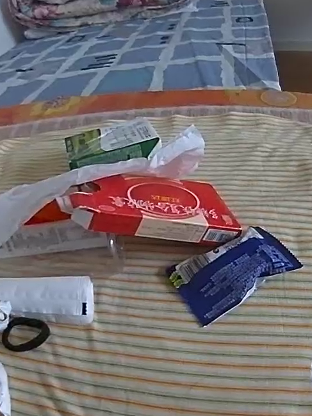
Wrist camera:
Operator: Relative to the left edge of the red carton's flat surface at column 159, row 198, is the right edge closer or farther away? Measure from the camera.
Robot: farther away
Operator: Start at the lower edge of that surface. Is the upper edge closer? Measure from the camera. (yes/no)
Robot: no
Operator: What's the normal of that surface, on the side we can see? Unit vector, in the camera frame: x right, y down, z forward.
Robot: (0.34, -0.80, -0.50)
